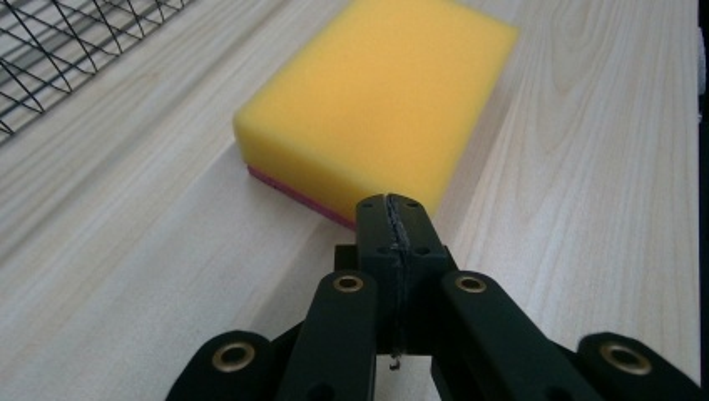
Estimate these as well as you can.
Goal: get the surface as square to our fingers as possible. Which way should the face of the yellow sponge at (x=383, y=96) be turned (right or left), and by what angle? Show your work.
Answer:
Normal (right, down, forward): [0.11, -0.45, -0.88]
Fingers: [0.00, -0.30, 0.95]
Result: Turn it left by 9°
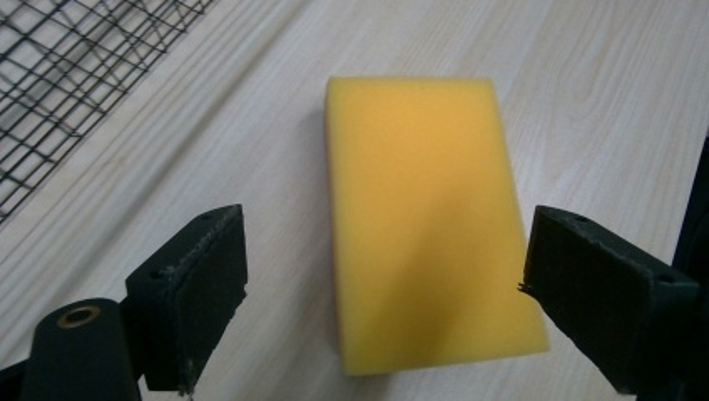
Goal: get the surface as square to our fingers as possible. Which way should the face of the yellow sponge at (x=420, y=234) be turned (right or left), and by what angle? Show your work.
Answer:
Normal (right, down, forward): [0.12, -0.26, -0.96]
Fingers: [0.00, -0.30, 0.95]
Result: Turn it left by 8°
